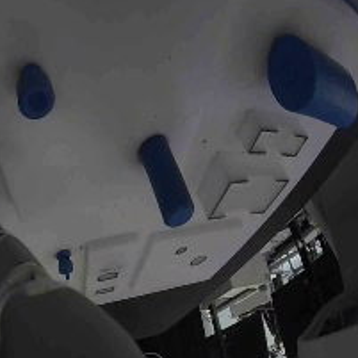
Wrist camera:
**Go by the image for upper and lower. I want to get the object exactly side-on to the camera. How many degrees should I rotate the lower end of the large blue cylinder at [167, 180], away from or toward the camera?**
Turn it 29° away from the camera

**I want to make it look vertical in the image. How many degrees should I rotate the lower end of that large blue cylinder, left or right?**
Turn it 22° left

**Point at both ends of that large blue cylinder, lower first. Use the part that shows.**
[183, 223] and [148, 138]

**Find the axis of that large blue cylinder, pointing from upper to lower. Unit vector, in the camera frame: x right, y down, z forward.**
[0.40, 0.79, -0.47]

